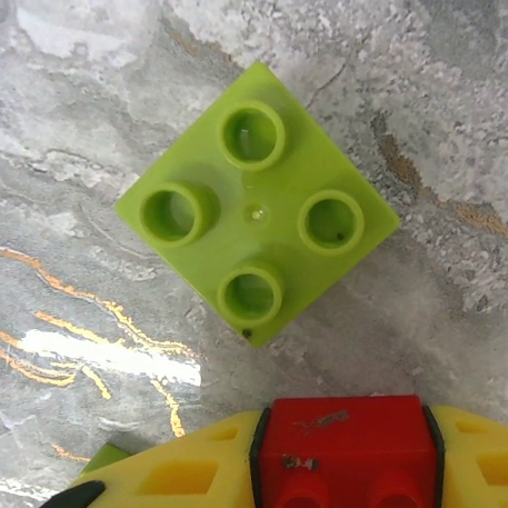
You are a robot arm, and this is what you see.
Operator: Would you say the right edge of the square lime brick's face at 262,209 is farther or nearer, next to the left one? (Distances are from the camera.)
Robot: nearer
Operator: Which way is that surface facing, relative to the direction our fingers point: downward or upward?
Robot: up
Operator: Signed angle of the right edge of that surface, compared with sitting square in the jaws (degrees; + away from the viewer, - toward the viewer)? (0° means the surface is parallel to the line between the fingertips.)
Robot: -2
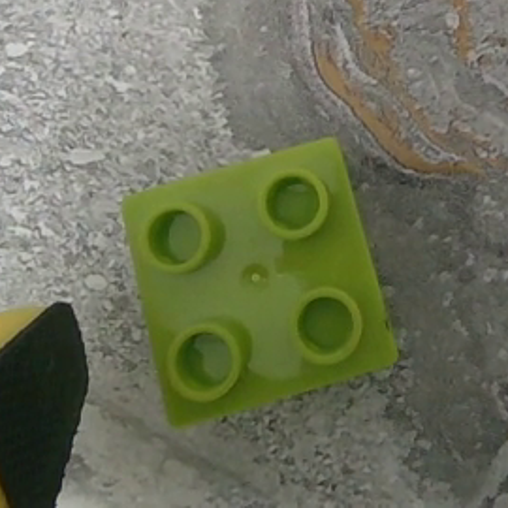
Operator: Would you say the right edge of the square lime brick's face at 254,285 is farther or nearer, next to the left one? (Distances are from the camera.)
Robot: nearer
